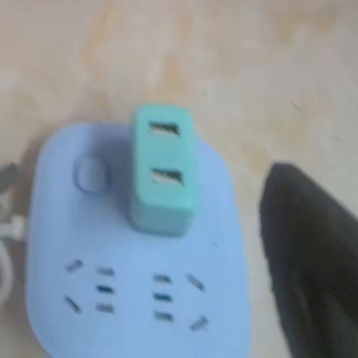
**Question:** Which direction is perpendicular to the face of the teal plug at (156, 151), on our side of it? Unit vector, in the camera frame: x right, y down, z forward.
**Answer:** (0.03, -0.21, -0.98)

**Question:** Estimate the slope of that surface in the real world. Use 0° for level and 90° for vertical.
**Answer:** 5°.

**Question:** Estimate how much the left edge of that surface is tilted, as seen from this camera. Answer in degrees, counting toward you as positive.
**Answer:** 0

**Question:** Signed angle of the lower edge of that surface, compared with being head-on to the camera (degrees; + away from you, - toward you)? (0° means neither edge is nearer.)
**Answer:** -14

